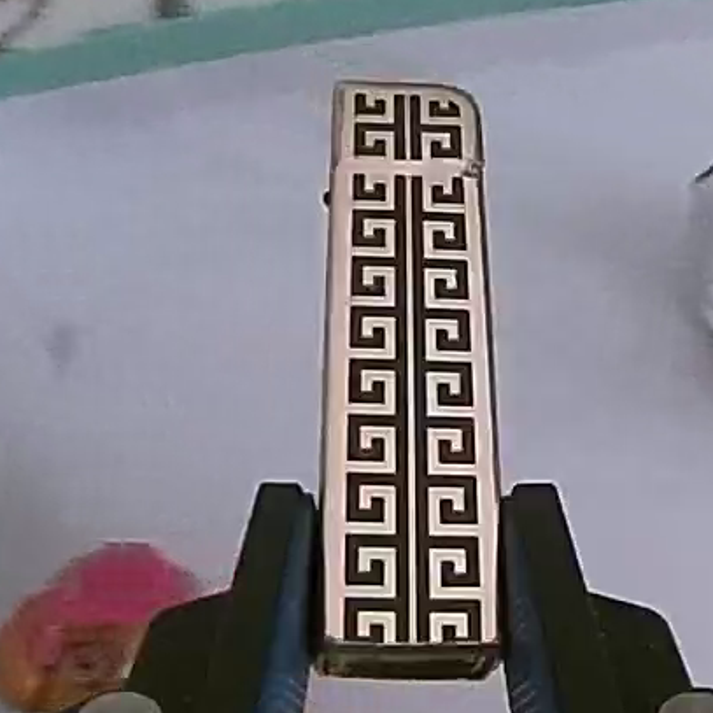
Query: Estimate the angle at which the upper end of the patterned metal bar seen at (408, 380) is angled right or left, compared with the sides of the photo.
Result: 1 degree left
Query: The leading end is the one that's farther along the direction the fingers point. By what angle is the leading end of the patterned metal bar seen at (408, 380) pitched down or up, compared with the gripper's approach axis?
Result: 40 degrees up
